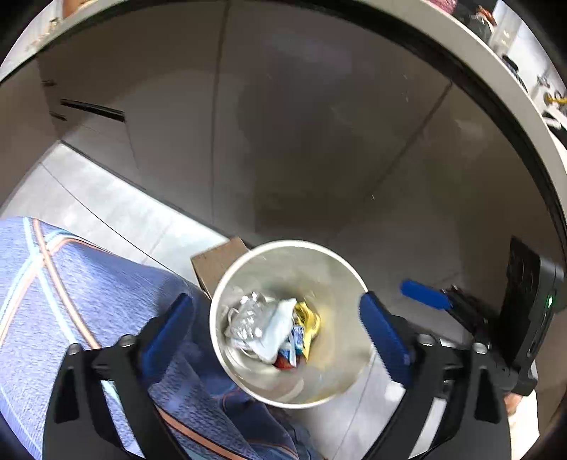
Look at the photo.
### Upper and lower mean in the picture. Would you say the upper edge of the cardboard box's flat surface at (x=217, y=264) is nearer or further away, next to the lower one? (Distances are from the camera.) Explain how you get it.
Normal (right, down, forward): [0.17, -0.49, -0.86]
Result: further away

